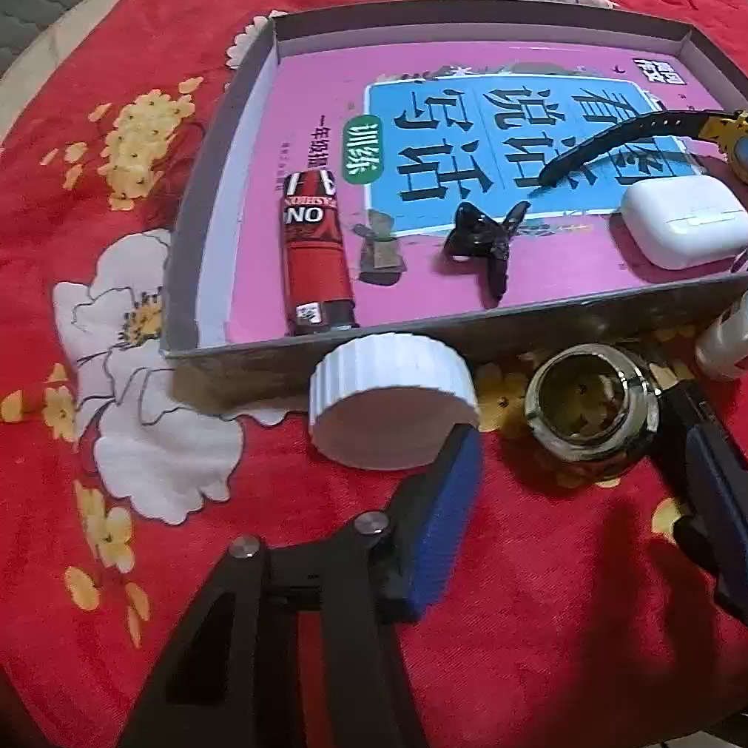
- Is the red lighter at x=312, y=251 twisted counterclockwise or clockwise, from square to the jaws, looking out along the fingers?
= counterclockwise
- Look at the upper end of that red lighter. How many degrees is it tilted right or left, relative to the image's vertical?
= left by 5 degrees
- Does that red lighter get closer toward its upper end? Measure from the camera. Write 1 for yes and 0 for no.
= 0
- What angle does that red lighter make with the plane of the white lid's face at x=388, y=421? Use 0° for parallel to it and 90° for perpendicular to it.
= 72 degrees
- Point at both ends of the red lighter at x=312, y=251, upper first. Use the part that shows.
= x=308, y=170 and x=323, y=332
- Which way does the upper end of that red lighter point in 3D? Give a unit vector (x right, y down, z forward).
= [-0.22, -0.89, 0.39]
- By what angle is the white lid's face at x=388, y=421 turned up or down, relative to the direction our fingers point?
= down by 32 degrees
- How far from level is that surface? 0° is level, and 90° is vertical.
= 74 degrees
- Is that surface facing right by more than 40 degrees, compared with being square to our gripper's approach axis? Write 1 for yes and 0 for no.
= 0
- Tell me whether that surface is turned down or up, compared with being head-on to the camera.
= down
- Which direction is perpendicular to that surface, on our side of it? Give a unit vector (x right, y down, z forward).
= [0.05, 0.78, -0.62]
